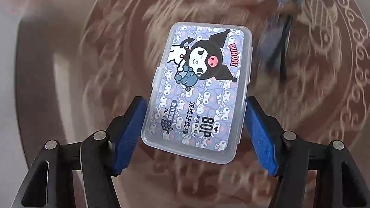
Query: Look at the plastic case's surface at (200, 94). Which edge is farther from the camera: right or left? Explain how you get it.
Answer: Normal (right, down, forward): x=-0.23, y=-0.18, z=-0.96
Result: The left edge
